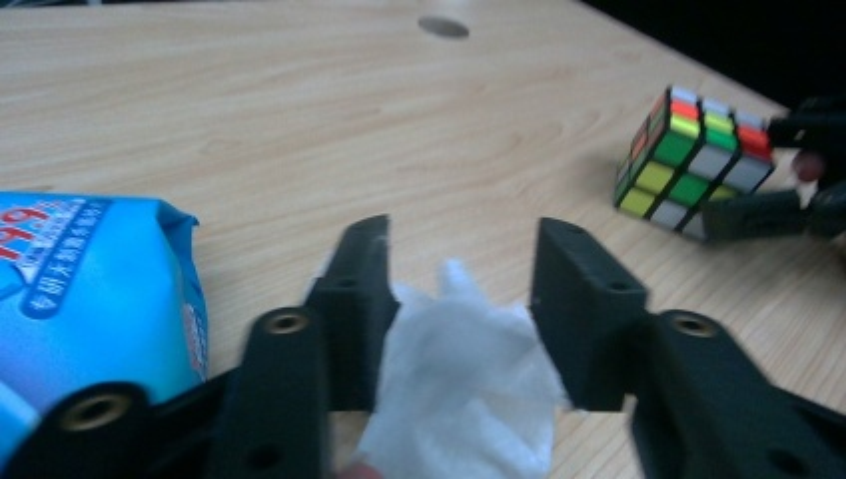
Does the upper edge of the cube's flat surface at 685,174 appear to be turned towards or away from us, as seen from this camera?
towards us
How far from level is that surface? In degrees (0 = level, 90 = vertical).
90°
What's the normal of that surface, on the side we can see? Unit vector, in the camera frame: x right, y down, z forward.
[-0.38, 0.62, -0.69]
